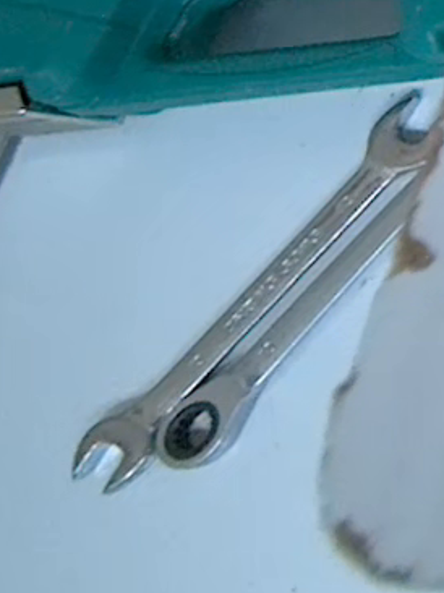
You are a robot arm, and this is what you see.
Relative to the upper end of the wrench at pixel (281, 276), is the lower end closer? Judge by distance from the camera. no
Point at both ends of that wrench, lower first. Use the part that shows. (84, 483) and (439, 110)
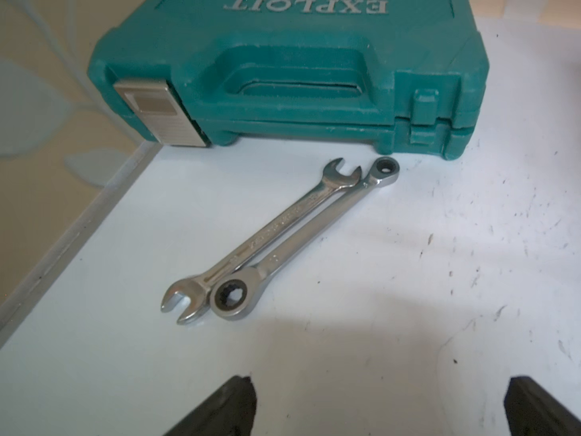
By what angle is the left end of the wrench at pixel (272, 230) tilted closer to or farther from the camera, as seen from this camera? 6 deg closer to the camera
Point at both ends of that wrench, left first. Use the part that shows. (166, 315) and (357, 163)
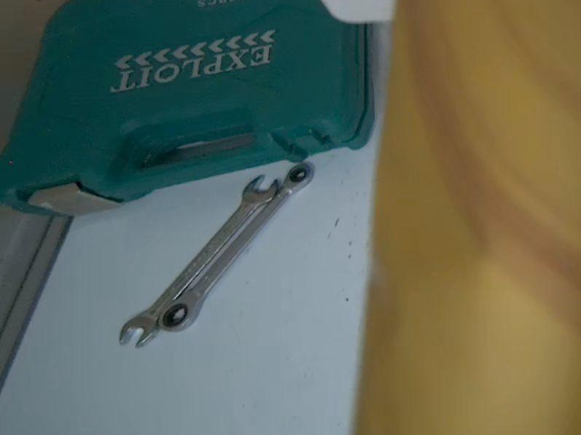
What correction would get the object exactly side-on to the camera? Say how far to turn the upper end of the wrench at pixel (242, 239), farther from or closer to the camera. turn it 3 deg farther from the camera
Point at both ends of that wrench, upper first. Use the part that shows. (307, 164) and (164, 330)
